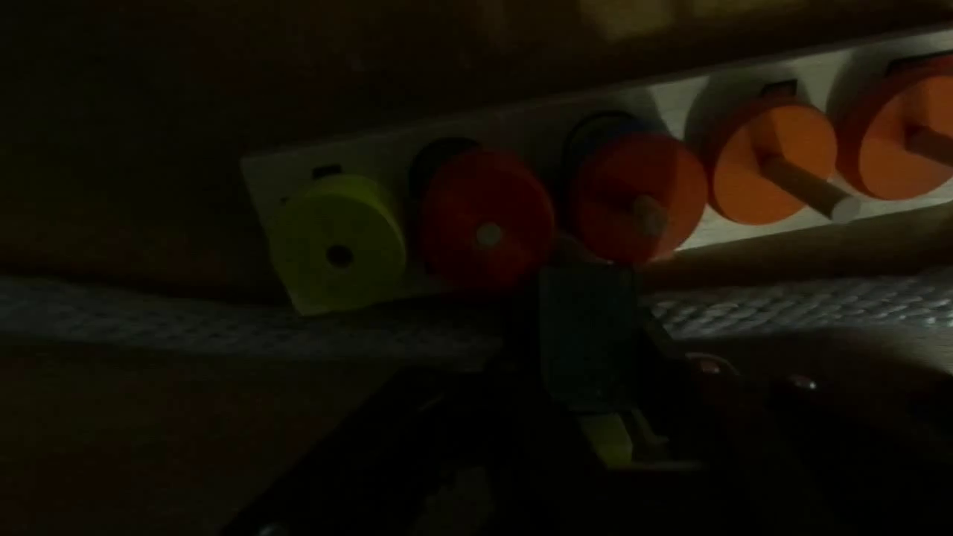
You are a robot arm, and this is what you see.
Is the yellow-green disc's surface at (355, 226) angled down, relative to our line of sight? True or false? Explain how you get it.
Normal (right, down, forward): [0.07, 0.45, -0.89]
Result: true

